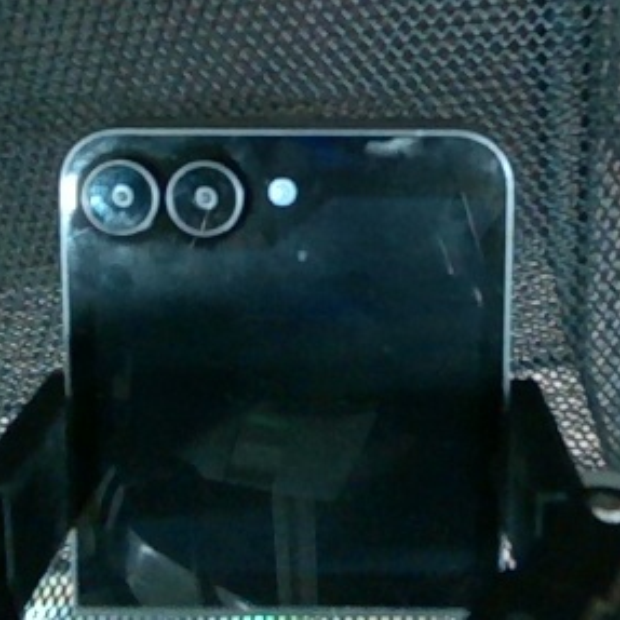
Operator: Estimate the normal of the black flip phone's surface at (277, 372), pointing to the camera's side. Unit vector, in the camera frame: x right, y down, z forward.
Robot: [-0.07, 0.27, -0.96]
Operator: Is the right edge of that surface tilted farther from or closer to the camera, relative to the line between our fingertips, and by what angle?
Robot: 1° closer
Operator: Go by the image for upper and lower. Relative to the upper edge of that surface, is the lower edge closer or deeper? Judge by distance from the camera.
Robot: deeper
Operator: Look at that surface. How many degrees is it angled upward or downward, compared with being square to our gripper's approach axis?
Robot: 5° up
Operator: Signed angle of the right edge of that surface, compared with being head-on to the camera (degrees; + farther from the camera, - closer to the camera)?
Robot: -6
